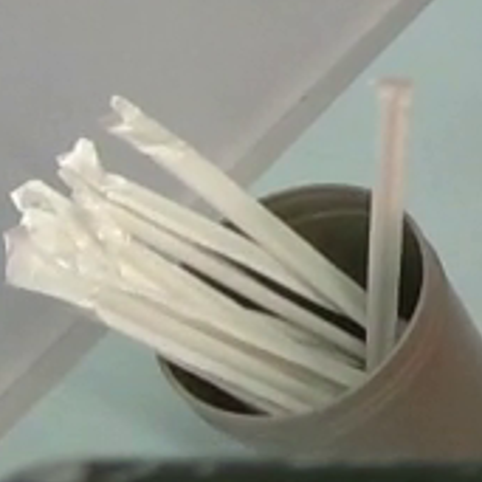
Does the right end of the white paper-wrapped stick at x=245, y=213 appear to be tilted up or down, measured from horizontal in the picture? Down.
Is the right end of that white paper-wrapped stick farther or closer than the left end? Farther.
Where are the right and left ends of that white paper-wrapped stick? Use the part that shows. x=370, y=313 and x=109, y=103
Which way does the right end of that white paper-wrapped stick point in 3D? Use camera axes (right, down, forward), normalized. (0.71, 0.63, 0.31)
